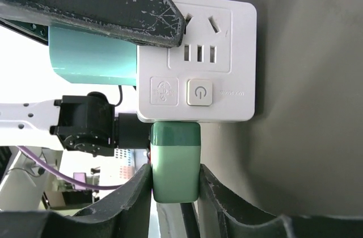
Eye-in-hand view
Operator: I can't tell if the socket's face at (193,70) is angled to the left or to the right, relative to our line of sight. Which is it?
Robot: Right
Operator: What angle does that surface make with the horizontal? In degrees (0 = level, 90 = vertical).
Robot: 80 deg
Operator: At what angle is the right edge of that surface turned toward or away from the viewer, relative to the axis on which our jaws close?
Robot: Away by 6 deg
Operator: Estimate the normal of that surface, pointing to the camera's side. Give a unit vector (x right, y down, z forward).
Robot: [0.12, 0.00, -0.99]
